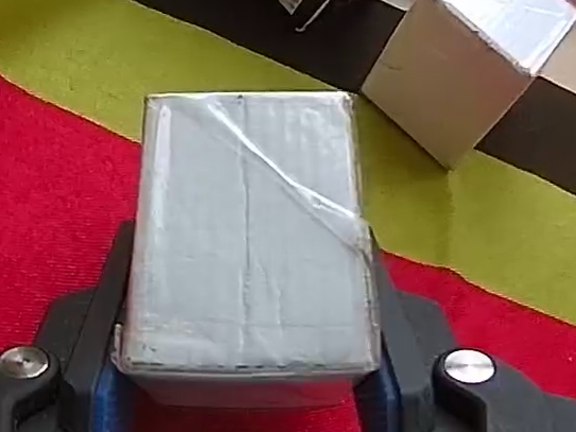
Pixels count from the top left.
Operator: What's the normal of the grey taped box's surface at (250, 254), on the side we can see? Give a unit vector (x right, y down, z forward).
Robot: (0.04, -0.40, -0.92)
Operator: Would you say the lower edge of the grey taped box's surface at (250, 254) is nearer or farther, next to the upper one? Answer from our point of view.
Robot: nearer
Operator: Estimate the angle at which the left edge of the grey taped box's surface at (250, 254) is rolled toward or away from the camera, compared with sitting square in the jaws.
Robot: away from the camera by 2 degrees
